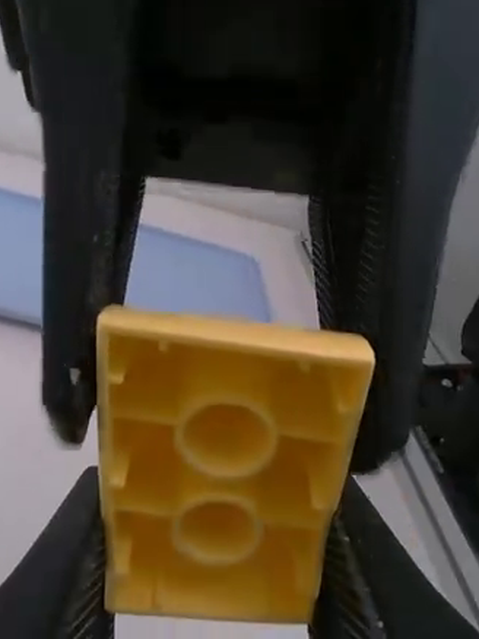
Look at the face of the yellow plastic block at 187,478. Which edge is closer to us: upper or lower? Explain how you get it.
Normal (right, down, forward): x=0.08, y=0.48, z=-0.87
Result: Upper.
